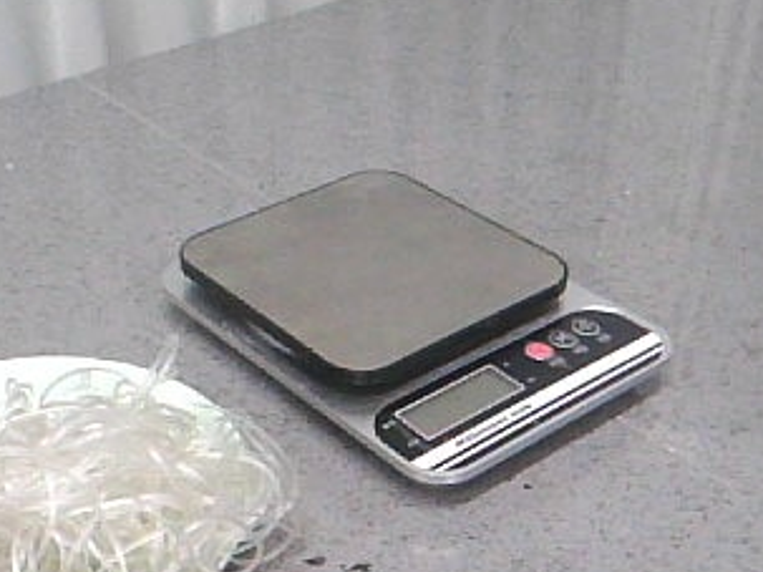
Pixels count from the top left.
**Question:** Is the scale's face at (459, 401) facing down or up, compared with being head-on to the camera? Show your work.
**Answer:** Normal (right, down, forward): x=0.08, y=-0.81, z=-0.58
Result: Up.

